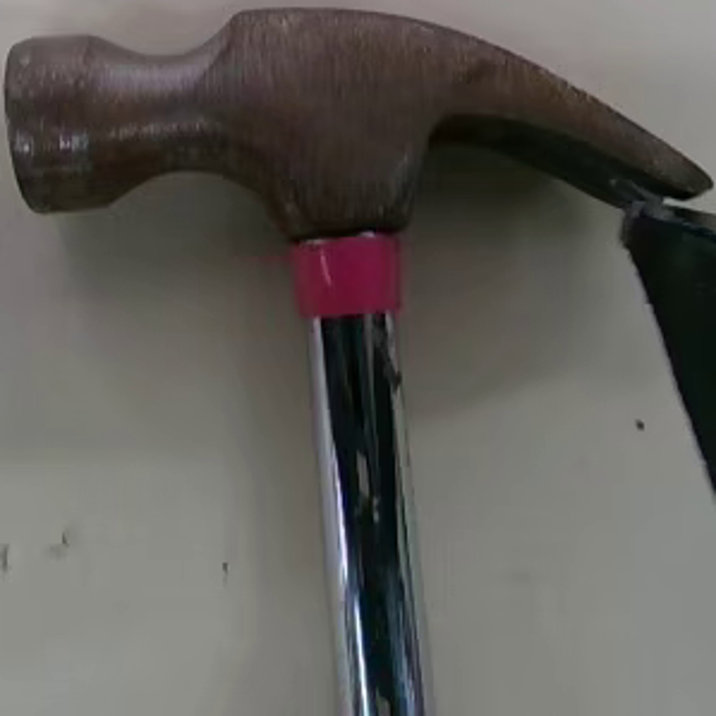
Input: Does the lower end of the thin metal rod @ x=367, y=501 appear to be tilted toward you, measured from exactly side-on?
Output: No.
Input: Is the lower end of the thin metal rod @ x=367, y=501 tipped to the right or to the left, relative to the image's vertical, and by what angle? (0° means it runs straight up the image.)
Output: To the right by 4 degrees.
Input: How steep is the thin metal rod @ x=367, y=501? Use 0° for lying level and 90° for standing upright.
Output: 5 degrees.
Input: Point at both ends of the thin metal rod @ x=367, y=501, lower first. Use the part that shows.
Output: x=383, y=714 and x=354, y=315
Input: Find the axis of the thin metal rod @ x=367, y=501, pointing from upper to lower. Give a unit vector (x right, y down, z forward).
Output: x=0.06, y=0.99, z=0.09
